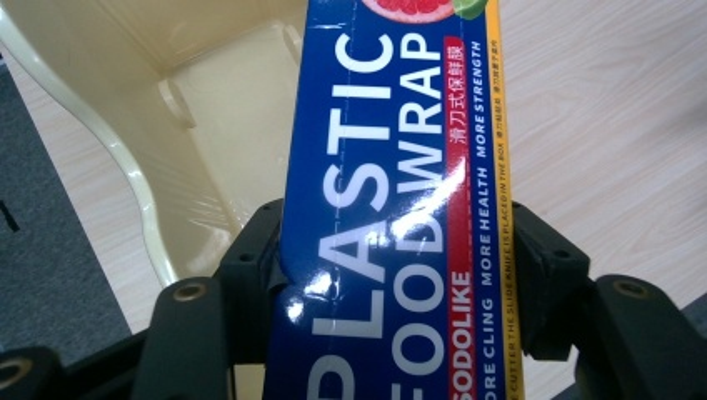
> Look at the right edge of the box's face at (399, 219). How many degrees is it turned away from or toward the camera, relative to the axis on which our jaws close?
0°
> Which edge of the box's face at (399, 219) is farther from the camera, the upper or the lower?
the upper edge
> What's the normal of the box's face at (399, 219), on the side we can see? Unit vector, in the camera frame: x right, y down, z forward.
x=0.00, y=-0.31, z=-0.95
